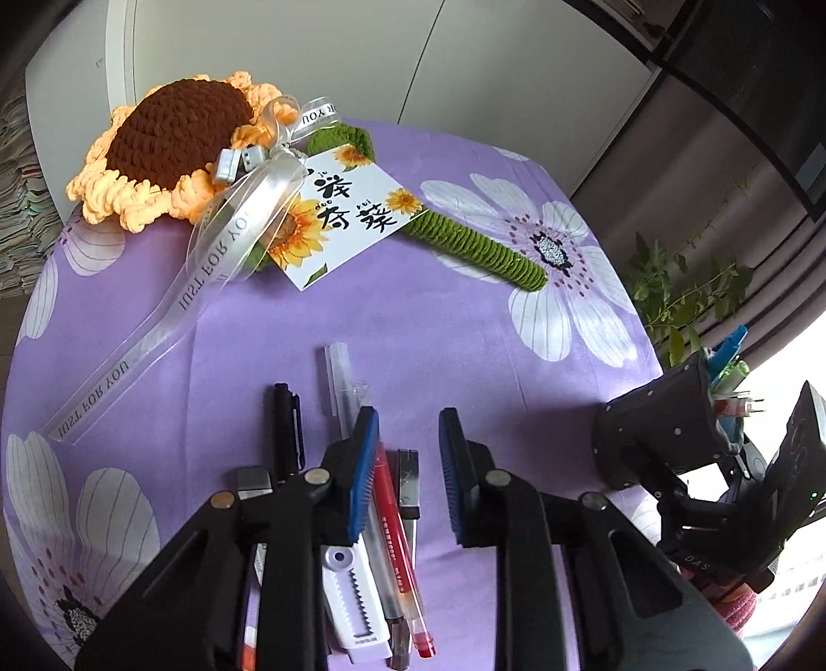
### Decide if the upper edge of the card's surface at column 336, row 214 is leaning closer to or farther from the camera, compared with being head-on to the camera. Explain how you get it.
Normal (right, down, forward): [0.34, -0.35, -0.87]
Result: farther from the camera

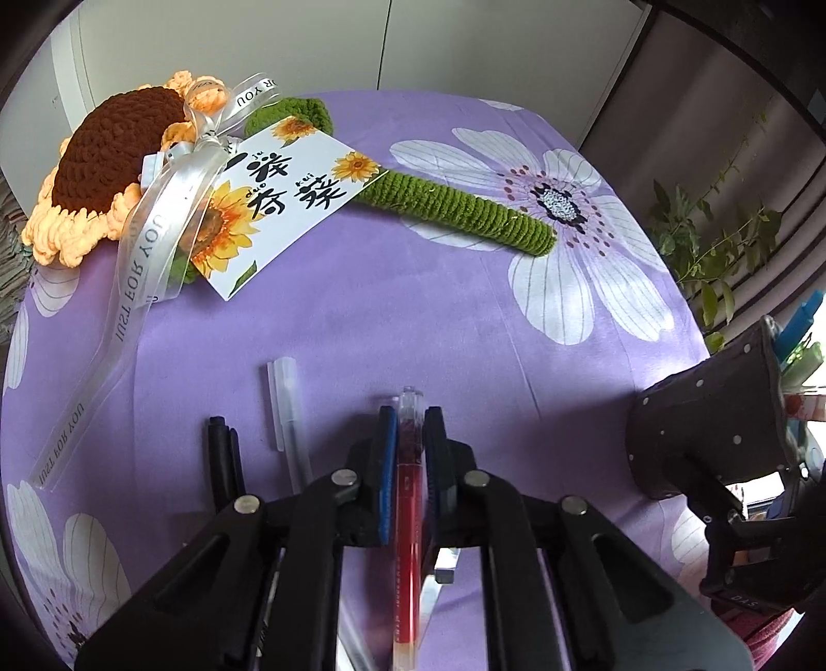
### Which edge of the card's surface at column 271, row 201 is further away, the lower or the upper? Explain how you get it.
Normal (right, down, forward): [0.23, -0.32, -0.92]
Result: the upper edge

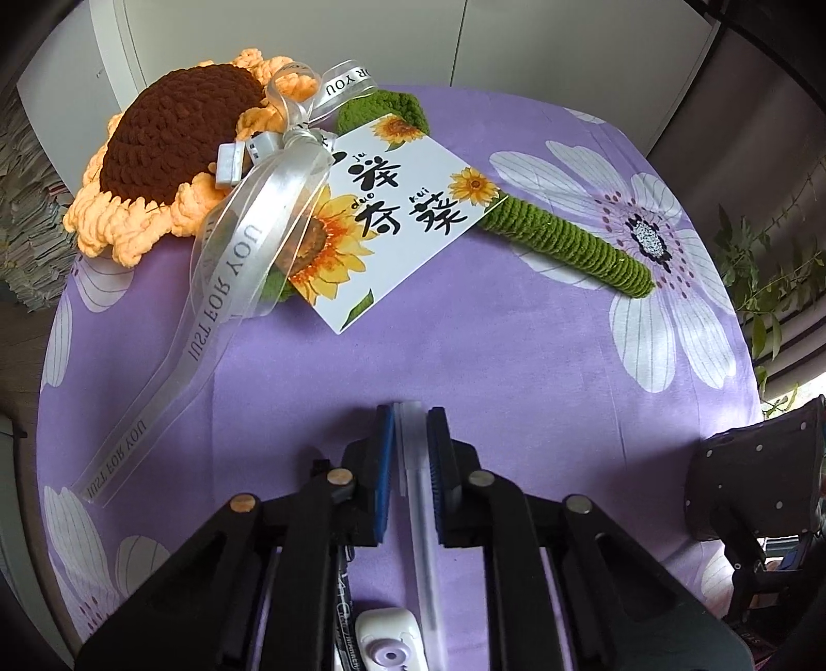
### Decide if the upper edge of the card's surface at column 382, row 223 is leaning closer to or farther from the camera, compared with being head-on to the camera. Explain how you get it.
Normal (right, down, forward): [0.13, -0.26, -0.96]
Result: farther from the camera

